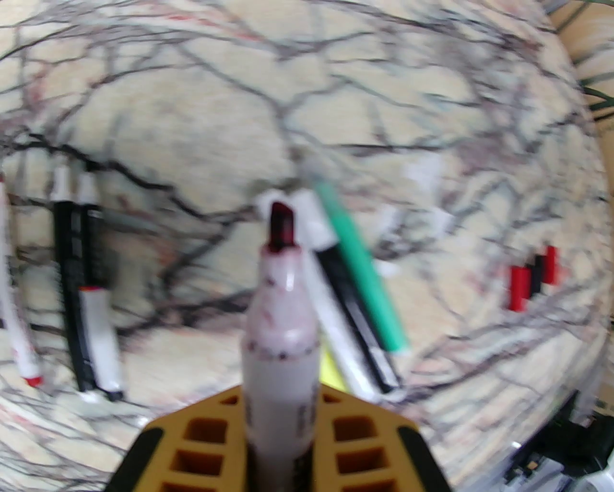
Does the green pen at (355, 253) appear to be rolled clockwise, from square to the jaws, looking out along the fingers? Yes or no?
No.
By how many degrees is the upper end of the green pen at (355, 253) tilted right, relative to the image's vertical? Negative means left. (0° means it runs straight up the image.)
-25
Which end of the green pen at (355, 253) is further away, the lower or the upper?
Lower.
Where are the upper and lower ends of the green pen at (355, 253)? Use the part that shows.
(305, 155) and (399, 352)
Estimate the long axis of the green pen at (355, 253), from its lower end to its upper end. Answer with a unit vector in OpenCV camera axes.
(-0.45, -0.89, -0.07)
